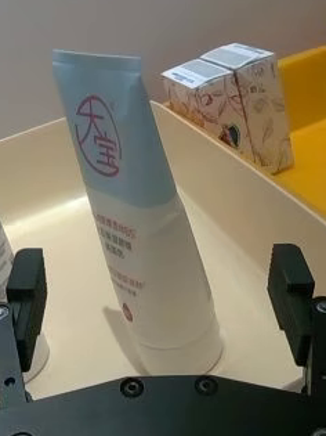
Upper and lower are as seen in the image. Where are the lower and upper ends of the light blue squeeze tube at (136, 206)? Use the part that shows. (187, 377) and (87, 42)
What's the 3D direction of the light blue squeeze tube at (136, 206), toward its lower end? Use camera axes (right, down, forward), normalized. x=0.25, y=0.88, z=0.40
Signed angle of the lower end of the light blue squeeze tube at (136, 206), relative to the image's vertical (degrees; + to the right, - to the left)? 17
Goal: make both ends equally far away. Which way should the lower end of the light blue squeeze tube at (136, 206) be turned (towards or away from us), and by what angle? Turn it 24° towards us.
